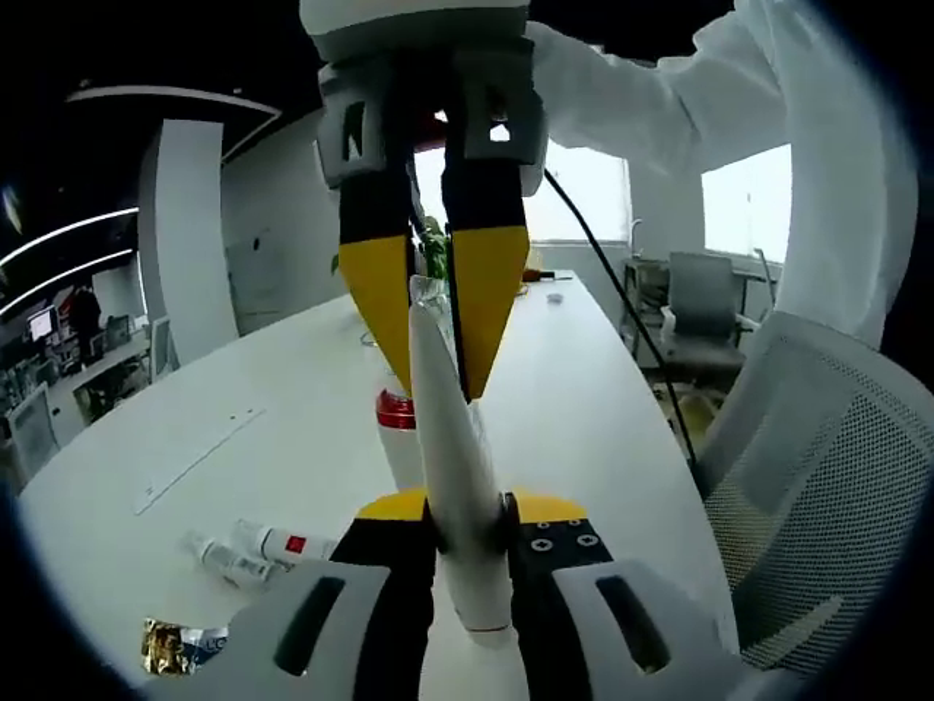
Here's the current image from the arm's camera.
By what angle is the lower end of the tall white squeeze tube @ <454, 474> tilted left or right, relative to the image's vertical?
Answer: 13 degrees right.
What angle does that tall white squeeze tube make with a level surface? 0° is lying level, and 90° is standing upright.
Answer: 67 degrees.
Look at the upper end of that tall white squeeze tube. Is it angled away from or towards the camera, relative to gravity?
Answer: Away.
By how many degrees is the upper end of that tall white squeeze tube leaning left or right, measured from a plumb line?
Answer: 4 degrees left.
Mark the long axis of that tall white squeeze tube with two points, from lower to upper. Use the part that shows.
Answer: <499, 646> and <419, 294>
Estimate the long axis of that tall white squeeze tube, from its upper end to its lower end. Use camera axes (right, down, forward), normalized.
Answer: (0.19, 0.98, -0.03)
